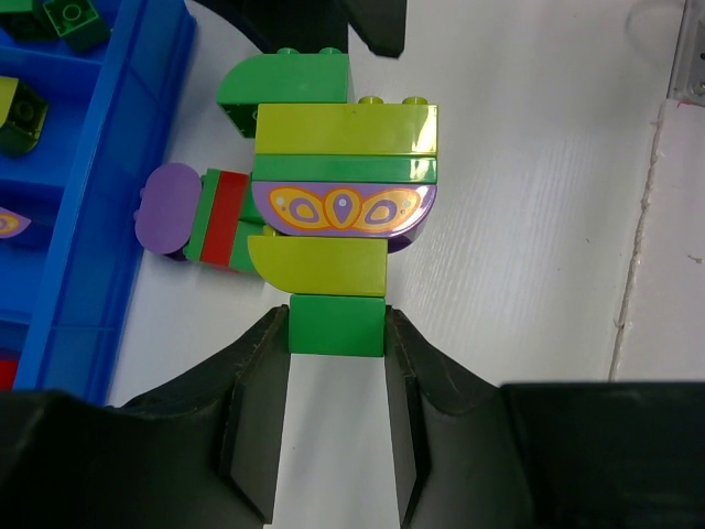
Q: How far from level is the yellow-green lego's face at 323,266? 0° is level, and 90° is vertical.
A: 6 deg.
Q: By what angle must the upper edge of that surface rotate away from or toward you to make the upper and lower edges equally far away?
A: Turn it toward me by 7 deg.
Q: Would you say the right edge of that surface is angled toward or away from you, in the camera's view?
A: Toward.
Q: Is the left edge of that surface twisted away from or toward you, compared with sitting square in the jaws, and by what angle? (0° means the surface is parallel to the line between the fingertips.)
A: Away by 5 deg.
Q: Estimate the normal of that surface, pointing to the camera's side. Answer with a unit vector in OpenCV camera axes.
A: (-0.10, -0.13, -0.99)
